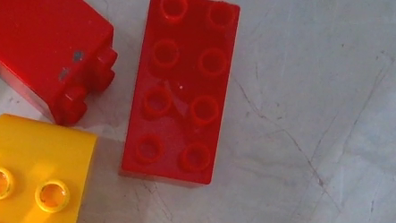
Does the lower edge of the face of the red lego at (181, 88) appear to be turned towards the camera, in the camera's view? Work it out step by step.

Normal (right, down, forward): [0.27, -0.24, -0.93]
Result: yes

